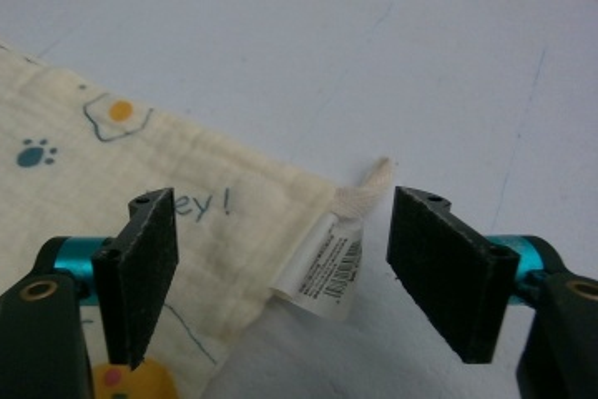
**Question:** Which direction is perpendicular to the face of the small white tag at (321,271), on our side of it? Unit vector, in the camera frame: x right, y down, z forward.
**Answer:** x=-0.09, y=-0.65, z=-0.75

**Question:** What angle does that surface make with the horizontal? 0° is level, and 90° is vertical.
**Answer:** 15°

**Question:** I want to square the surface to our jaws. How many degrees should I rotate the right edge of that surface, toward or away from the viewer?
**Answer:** Turn it away from the viewer by 12°

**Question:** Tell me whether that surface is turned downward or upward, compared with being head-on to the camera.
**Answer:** Upward

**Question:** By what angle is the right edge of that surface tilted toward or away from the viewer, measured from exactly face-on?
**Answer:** Toward the viewer by 3°

